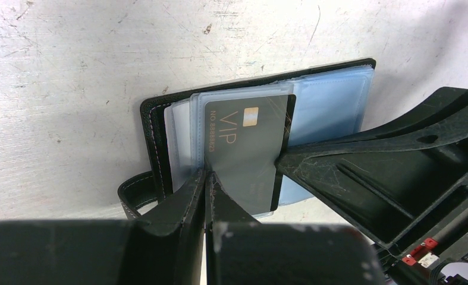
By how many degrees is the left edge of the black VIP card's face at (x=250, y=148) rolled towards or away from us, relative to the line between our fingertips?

towards by 23 degrees

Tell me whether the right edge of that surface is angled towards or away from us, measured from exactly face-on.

away

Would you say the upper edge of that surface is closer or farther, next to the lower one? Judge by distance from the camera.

closer

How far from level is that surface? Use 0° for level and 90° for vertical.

4 degrees

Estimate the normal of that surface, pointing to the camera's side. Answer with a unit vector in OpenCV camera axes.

[0.43, 0.45, -0.78]

